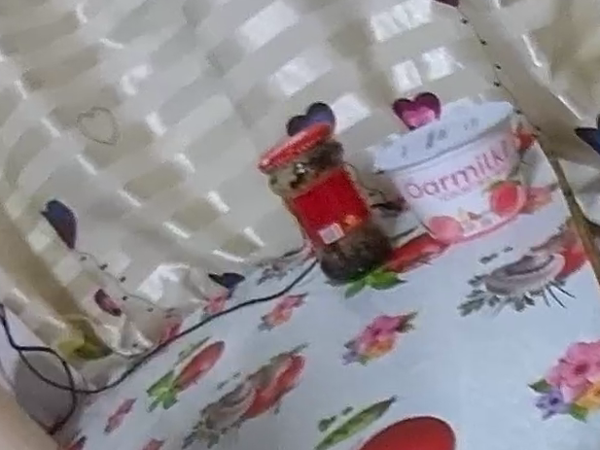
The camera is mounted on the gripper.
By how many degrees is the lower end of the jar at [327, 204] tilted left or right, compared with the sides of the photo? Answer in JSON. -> {"direction": "right", "degrees": 28}
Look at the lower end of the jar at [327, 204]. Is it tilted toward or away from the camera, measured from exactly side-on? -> away
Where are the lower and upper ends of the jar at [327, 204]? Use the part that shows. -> [365, 274] and [291, 135]
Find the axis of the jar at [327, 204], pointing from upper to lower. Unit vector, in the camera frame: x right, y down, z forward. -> (0.50, 0.83, 0.26)
